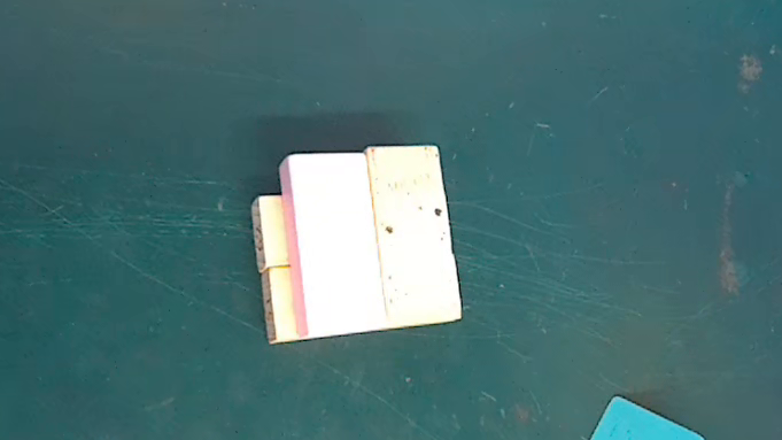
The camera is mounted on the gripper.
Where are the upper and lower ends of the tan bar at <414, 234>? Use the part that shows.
<397, 142> and <431, 326>
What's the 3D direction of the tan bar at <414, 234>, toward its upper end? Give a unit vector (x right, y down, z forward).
[-0.19, -0.97, 0.12]
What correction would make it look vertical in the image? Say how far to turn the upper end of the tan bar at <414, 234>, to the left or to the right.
Turn it right by 11 degrees.
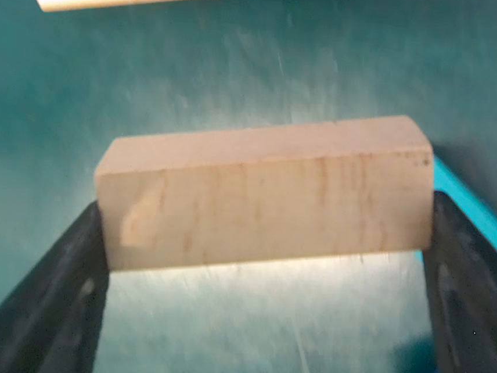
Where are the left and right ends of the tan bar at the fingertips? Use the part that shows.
<92, 205> and <439, 186>
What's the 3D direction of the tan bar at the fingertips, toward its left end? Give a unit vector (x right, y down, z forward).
[-1.00, 0.04, 0.00]
